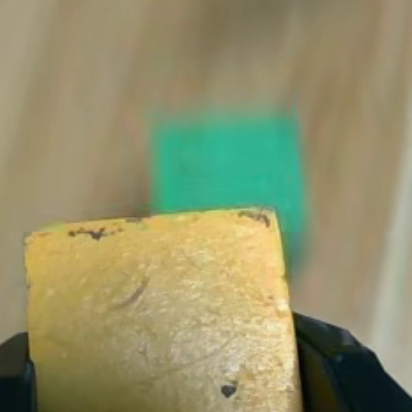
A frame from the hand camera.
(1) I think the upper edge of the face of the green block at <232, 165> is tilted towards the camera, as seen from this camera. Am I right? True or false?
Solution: False.
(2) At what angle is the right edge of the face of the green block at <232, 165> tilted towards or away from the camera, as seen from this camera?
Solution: 4° away.
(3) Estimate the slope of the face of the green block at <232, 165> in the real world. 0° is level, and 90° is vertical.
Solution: 2°.
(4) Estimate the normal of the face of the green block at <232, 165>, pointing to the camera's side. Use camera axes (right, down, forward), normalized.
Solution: x=0.03, y=-0.45, z=-0.89
